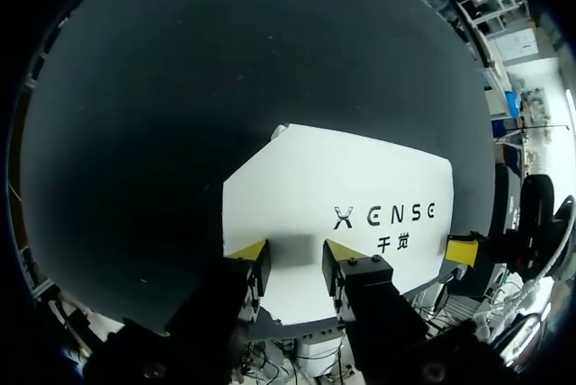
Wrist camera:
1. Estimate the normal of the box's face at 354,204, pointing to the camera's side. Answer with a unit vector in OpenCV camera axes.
(0.25, 0.04, -0.97)
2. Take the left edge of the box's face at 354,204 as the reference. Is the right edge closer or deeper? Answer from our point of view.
Deeper.
